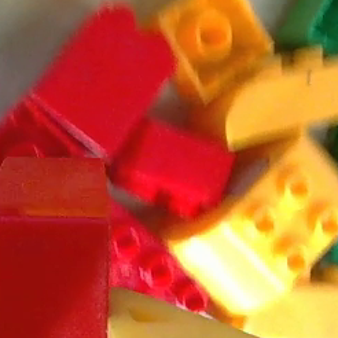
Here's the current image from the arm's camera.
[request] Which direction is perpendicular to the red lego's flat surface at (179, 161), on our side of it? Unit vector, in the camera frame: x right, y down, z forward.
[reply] (0.39, 0.10, -0.92)
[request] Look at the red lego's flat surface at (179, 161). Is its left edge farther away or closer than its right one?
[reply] Closer.
